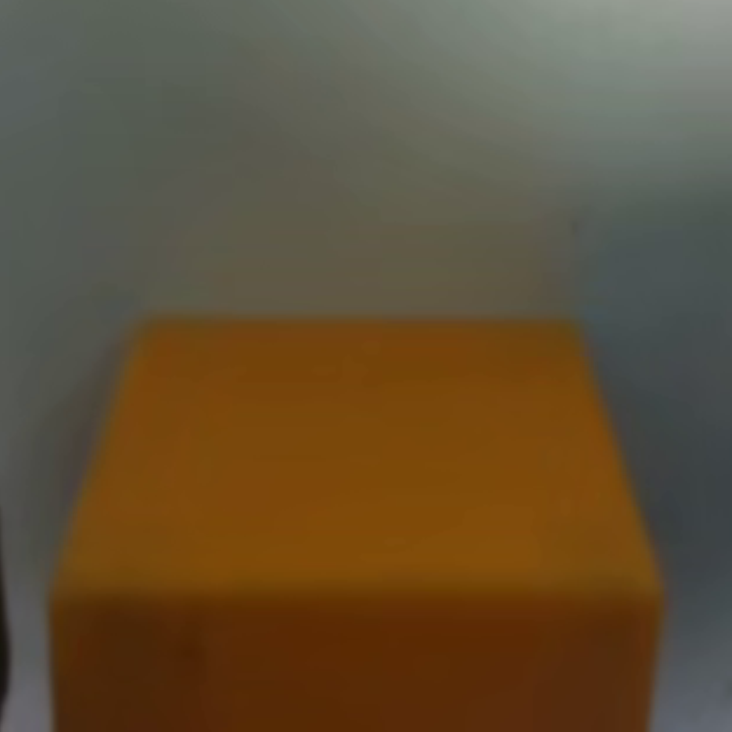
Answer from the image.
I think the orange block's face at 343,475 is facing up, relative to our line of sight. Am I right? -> yep
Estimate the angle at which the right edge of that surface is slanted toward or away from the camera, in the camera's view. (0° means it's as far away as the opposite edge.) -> away from the camera by 4 degrees
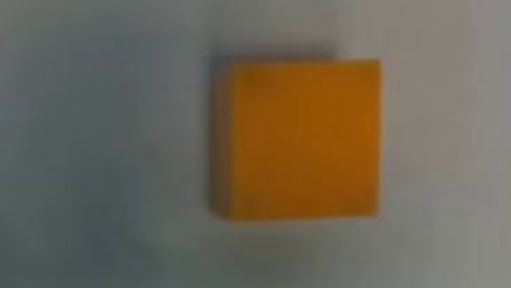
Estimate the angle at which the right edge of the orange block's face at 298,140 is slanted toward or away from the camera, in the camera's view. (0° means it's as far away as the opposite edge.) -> away from the camera by 10 degrees
